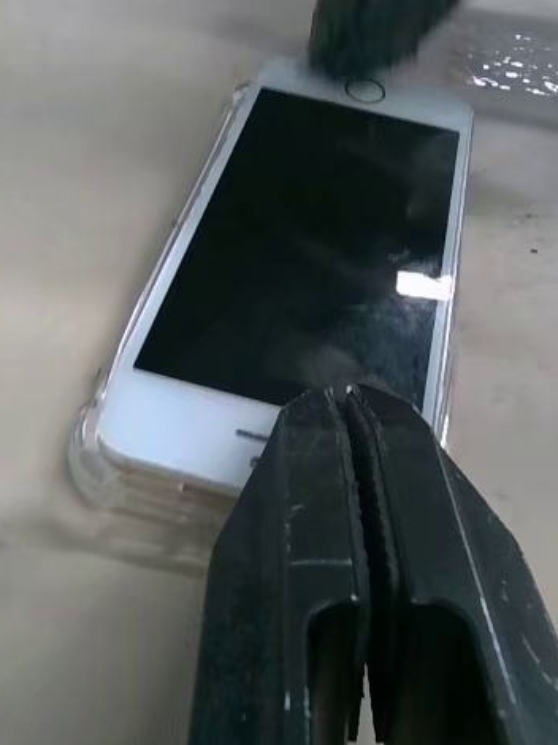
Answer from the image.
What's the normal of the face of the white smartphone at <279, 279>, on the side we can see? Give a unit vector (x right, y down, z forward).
(0.12, -0.56, -0.82)
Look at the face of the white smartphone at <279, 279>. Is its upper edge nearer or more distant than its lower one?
more distant
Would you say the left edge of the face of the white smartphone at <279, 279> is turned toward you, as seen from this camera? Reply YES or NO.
YES
